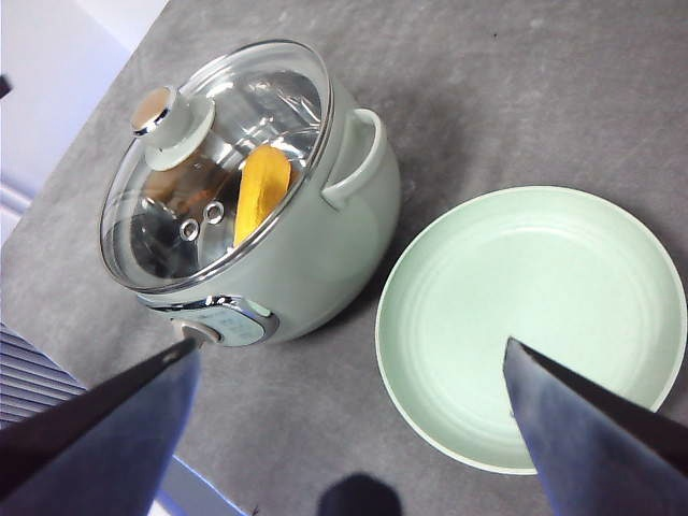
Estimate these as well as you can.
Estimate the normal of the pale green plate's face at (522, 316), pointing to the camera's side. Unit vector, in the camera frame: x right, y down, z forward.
[-0.52, -0.41, -0.75]
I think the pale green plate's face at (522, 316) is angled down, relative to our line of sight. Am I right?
No.
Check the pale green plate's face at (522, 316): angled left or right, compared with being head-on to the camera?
Left.
